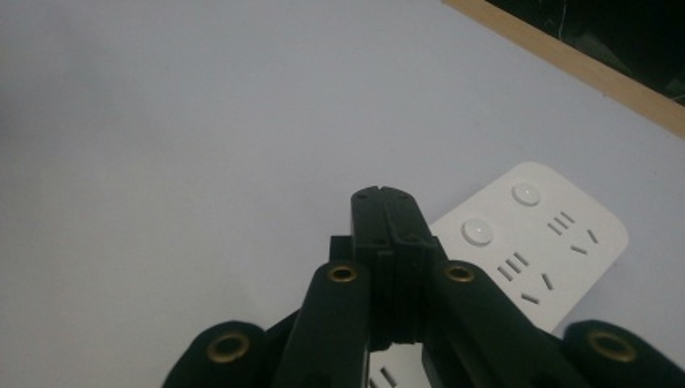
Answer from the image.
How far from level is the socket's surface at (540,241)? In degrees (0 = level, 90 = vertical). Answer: 0°.
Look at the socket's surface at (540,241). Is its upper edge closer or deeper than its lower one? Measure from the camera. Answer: Deeper.
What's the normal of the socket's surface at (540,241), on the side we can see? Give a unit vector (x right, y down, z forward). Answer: [0.09, -0.61, -0.79]
